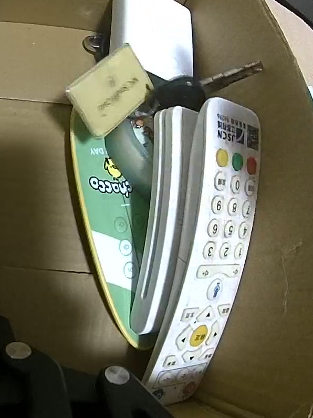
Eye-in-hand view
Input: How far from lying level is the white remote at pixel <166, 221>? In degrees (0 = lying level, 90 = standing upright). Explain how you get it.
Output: Ends: lower <140, 333>; upper <173, 106>
Axis, upper to lower (right, down, forward): (-0.14, 0.99, 0.04)
Up: (0.41, -0.28, -0.87)
Result: 22°.
